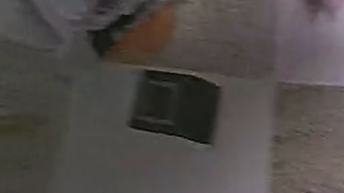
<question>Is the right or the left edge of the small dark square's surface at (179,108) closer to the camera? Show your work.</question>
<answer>Normal (right, down, forward): (0.15, -0.24, -0.96)
Result: the left edge</answer>
